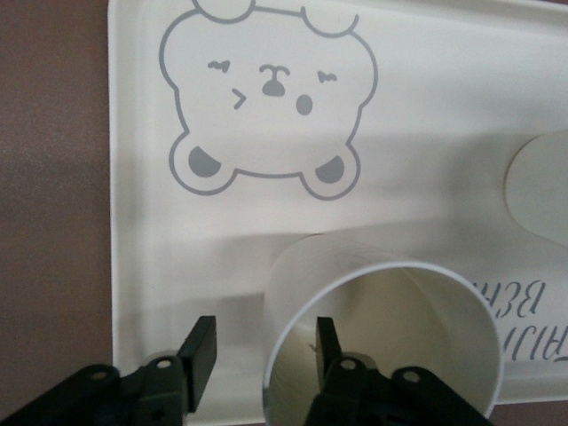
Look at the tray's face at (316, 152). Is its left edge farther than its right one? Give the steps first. Normal (right, down, forward): x=0.17, y=0.15, z=-0.98
Result: no
